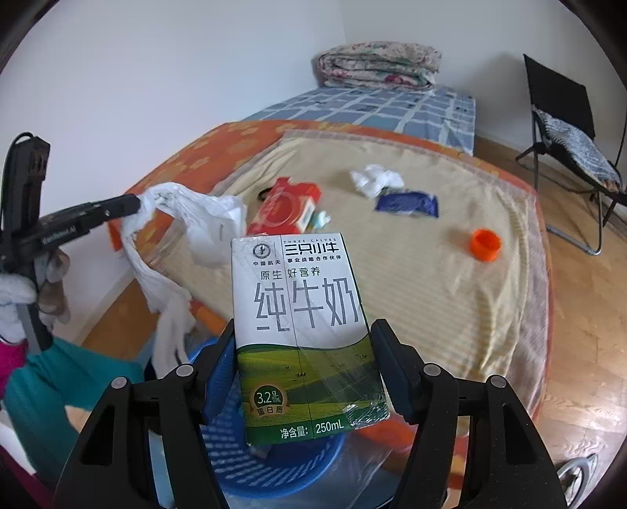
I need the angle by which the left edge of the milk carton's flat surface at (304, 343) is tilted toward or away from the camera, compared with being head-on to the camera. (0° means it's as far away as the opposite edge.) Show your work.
Normal (right, down, forward): [0.14, -0.56, -0.82]
Result: toward by 7 deg
